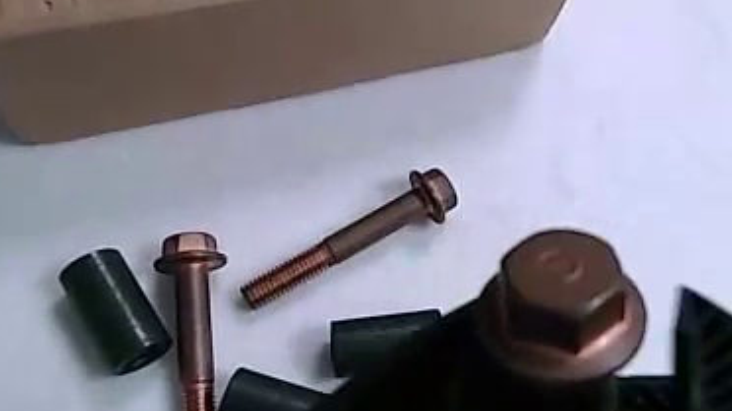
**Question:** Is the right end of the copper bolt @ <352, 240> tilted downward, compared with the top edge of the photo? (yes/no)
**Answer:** no

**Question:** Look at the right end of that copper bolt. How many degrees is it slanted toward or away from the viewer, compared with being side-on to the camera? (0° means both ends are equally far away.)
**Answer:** 11° away from the viewer

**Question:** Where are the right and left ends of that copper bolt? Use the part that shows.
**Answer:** <452, 184> and <245, 300>

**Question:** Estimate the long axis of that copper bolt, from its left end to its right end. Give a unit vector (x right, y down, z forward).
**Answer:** (0.85, -0.47, 0.22)

